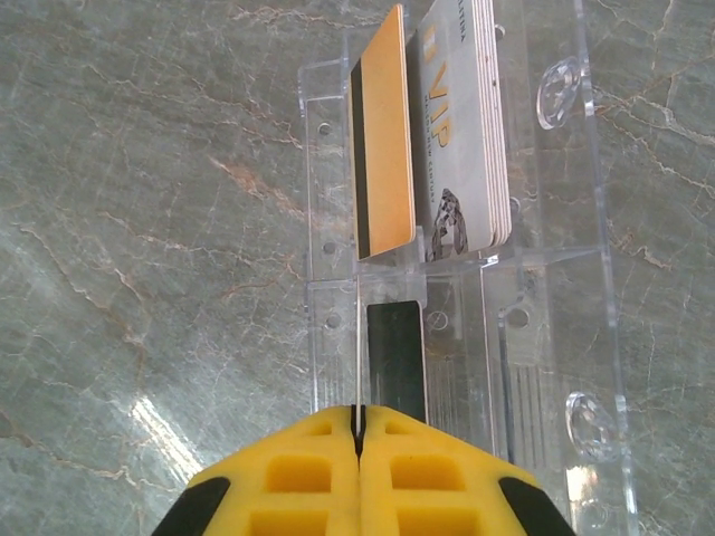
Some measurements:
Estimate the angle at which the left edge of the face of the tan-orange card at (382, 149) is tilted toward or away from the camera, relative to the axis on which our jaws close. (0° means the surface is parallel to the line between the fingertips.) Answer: Away by 68°
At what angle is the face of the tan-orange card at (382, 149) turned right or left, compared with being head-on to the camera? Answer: Left by 66°
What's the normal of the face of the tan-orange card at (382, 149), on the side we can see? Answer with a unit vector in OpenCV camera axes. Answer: (-0.93, 0.00, -0.36)
